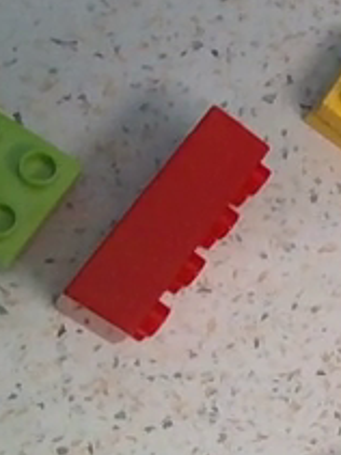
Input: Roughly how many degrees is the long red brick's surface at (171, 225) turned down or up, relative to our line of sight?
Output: 10° up
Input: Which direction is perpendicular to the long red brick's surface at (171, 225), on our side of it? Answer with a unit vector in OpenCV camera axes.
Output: x=0.19, y=-0.17, z=-0.97
